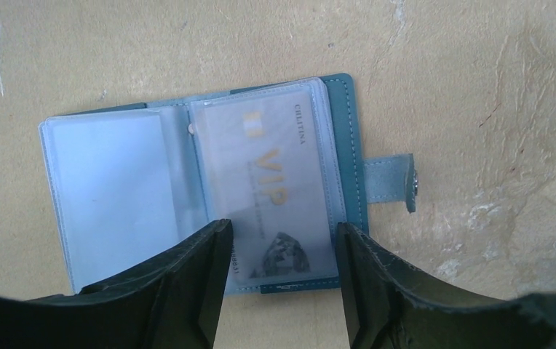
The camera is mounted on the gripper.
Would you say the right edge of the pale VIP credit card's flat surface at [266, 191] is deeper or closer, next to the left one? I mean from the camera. Closer.
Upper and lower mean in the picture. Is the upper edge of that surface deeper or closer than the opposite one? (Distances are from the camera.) Closer.
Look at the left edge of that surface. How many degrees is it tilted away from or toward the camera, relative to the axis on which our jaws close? Away by 5 degrees.
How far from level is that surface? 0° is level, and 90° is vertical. 1 degree.
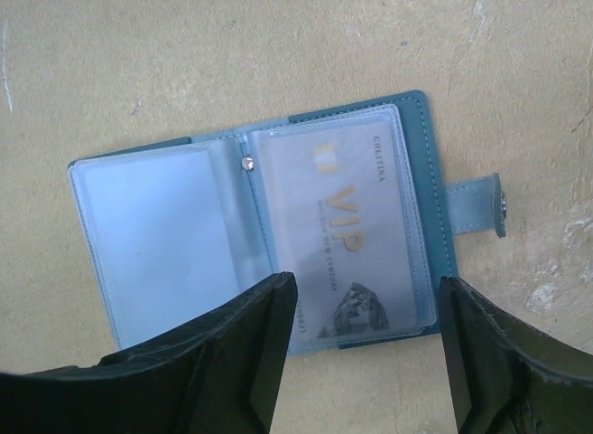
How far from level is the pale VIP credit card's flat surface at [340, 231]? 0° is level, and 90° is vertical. 3 degrees.
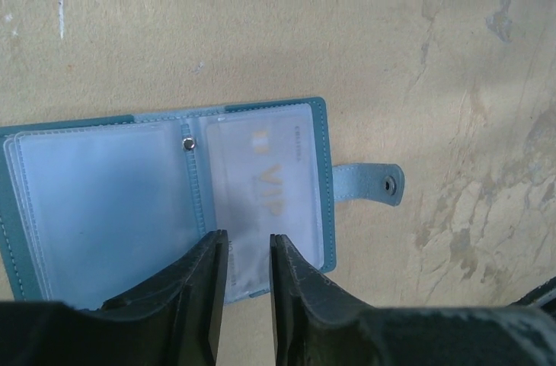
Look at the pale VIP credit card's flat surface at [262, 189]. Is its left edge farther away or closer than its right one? Closer.
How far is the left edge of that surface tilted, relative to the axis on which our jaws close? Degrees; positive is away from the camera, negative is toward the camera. -23
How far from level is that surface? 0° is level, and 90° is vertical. 3 degrees.
